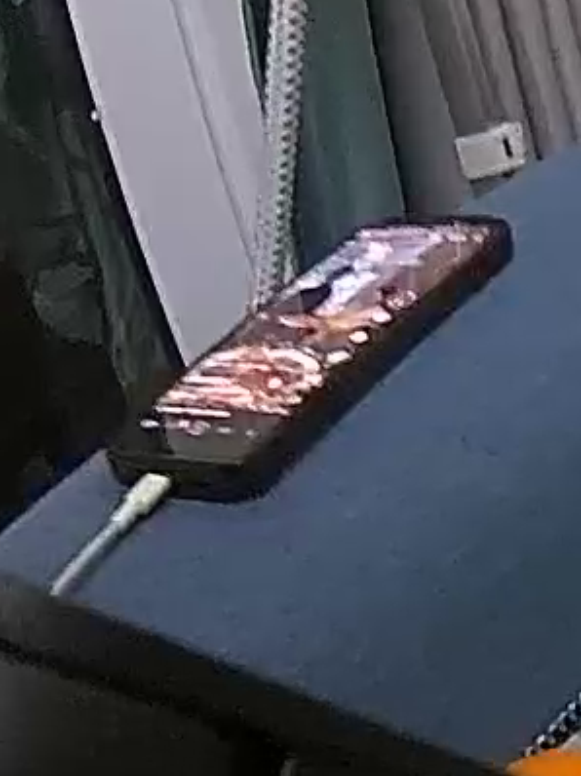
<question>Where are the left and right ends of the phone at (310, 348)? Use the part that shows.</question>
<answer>(136, 503) and (495, 206)</answer>
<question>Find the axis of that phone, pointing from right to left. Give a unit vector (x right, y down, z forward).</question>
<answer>[-0.67, 0.52, -0.53]</answer>
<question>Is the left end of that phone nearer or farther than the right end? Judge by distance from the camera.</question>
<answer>Nearer</answer>
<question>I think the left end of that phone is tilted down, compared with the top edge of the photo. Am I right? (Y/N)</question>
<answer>Y</answer>
